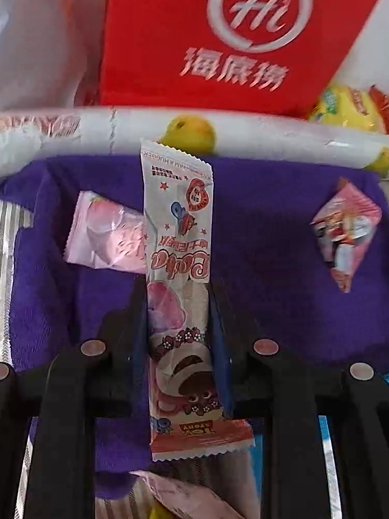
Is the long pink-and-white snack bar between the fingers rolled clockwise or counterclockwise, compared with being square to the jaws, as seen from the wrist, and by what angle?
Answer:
2° CCW
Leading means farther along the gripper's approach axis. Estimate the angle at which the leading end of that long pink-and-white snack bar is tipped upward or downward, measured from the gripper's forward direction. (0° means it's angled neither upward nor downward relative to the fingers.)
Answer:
61° up
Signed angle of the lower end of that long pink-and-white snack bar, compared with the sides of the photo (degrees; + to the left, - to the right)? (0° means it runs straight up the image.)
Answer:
-1
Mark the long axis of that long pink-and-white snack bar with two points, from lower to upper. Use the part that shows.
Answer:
184,458 and 176,139
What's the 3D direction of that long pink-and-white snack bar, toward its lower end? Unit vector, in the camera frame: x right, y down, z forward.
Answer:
[0.03, 1.00, -0.07]
